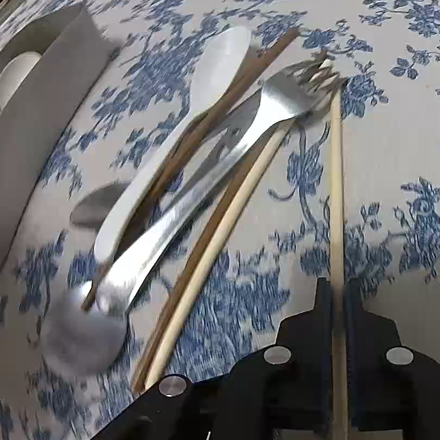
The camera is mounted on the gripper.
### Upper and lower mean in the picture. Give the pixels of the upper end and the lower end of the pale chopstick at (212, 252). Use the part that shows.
(289, 119) and (147, 389)

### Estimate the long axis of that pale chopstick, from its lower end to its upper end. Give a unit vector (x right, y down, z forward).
x=0.48, y=-0.84, z=0.26

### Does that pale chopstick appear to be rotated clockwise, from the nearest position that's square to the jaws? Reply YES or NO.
YES

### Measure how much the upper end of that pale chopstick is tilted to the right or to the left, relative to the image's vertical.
right by 28 degrees

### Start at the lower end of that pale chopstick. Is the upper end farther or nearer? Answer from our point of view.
farther

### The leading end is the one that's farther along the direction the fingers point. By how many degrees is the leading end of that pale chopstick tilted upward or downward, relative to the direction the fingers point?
up by 47 degrees

